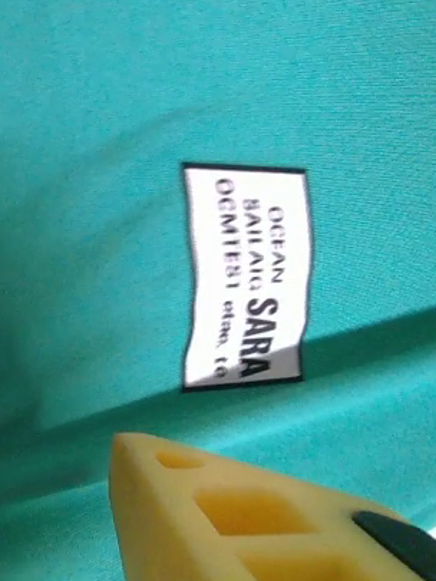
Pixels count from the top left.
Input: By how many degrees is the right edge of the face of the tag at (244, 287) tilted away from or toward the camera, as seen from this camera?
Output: away by 39°
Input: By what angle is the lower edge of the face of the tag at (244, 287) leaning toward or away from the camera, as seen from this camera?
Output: away by 6°
